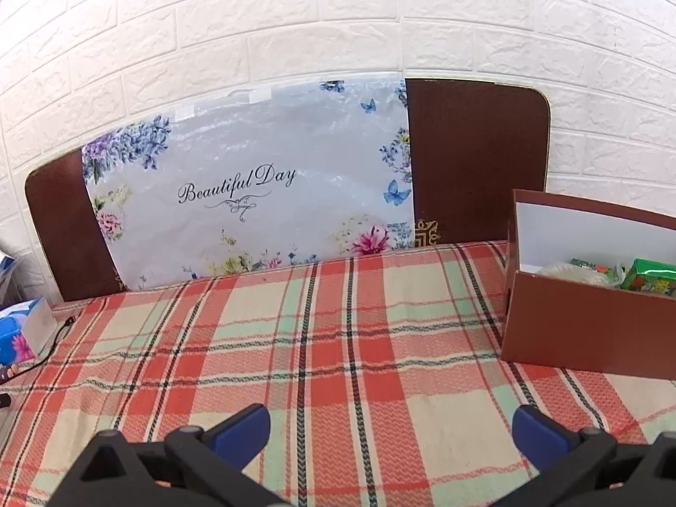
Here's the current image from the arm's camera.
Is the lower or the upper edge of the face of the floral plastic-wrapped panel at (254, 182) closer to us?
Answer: Upper.
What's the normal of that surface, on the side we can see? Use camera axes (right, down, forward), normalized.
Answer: x=0.02, y=0.42, z=-0.91
